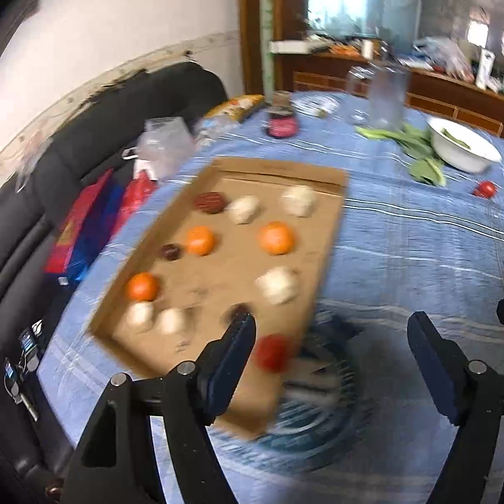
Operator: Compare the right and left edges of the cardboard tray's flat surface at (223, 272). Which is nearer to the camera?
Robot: right
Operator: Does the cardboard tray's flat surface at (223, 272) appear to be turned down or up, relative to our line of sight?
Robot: up
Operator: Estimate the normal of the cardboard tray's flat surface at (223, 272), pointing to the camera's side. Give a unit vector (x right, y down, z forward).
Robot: x=-0.20, y=-0.63, z=-0.75
